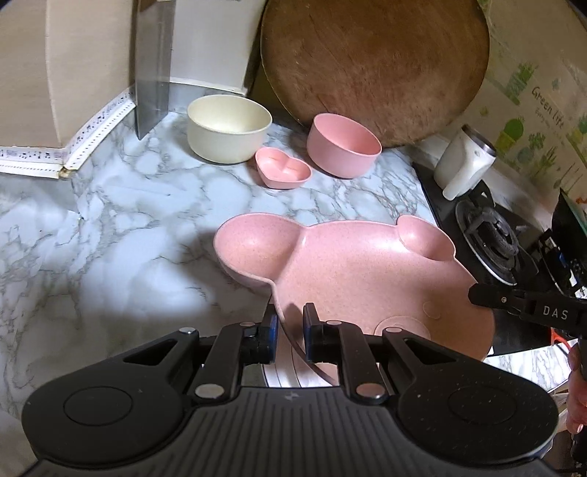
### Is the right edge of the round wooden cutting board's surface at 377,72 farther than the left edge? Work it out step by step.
Normal (right, down, forward): (0.07, 0.82, -0.57)
Result: Yes.

